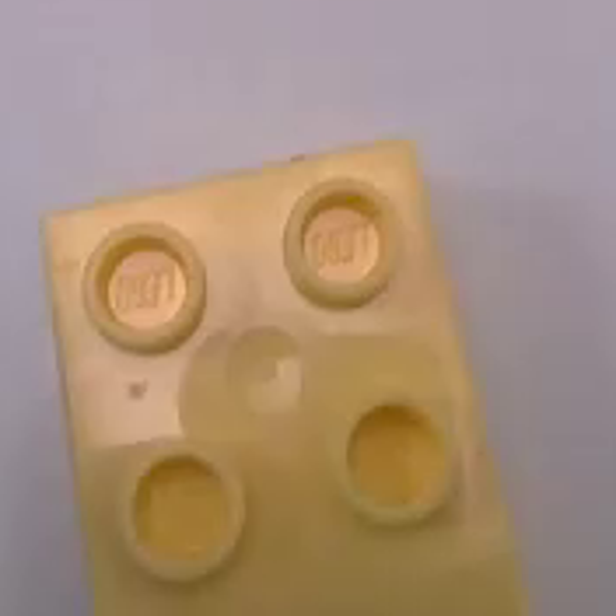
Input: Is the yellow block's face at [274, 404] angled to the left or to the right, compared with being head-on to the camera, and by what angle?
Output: Right by 3 degrees.
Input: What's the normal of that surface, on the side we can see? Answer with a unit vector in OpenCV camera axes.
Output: [0.07, -0.11, -0.99]
